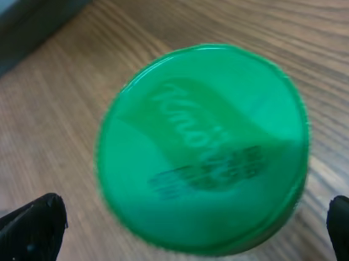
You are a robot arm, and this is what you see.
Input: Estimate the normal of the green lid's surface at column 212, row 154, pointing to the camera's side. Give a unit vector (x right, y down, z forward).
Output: [-0.35, -0.38, -0.86]
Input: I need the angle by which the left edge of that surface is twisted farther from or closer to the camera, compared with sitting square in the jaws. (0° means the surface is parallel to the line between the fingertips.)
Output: farther by 16°
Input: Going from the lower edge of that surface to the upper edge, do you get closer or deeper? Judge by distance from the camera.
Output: deeper
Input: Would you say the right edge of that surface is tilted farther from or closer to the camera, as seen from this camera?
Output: closer
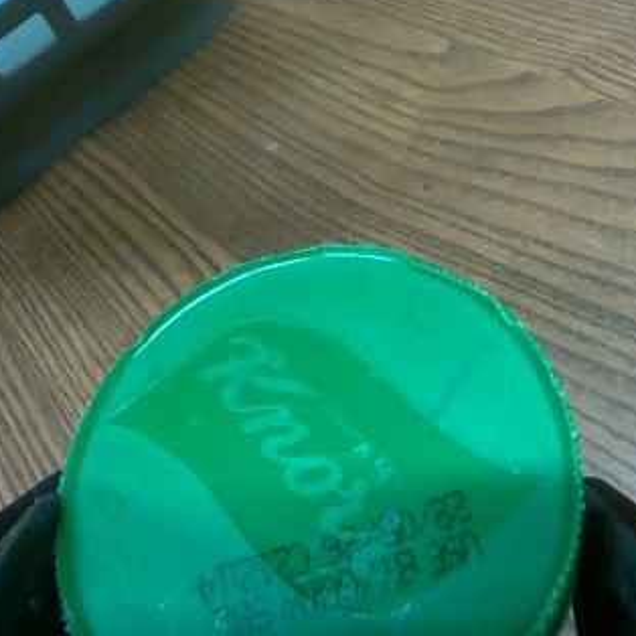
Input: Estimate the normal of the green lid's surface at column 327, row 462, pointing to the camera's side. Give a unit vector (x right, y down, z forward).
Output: [-0.21, -0.52, -0.83]
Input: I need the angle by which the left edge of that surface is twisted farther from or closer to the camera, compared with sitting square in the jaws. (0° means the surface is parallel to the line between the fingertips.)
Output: farther by 11°
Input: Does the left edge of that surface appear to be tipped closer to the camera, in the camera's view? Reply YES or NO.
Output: NO
